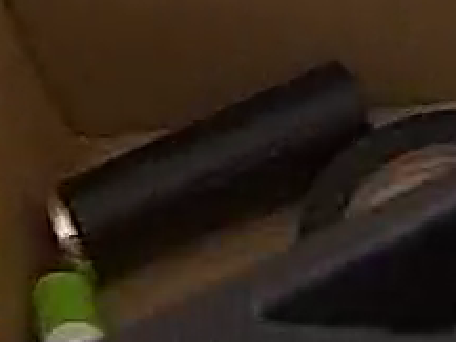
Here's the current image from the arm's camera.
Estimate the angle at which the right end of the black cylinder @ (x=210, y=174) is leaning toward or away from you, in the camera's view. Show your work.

Ends: right (x=365, y=90); left (x=57, y=258)
Axis, left to right (right, down, forward): x=0.88, y=-0.47, z=-0.02
Result: 2 degrees toward

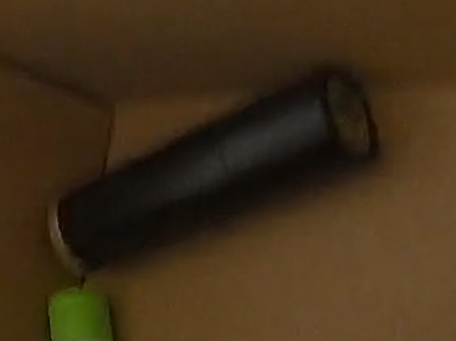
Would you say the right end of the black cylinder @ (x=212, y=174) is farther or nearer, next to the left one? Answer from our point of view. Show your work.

Ends: right (x=369, y=103); left (x=55, y=247)
Axis, left to right (right, down, forward): x=0.78, y=-0.36, z=-0.51
Result: nearer

